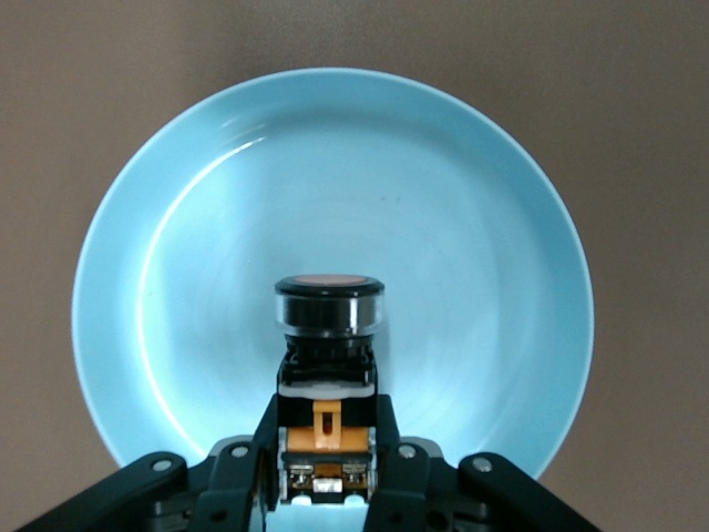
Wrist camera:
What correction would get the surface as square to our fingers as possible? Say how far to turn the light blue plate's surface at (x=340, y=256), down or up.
Turn it 5° up

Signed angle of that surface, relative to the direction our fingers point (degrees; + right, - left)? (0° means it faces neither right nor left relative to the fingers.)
2

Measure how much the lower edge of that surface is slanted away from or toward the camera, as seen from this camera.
8° away from the camera

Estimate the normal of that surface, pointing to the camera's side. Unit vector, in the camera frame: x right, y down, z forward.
x=0.02, y=0.16, z=-0.99

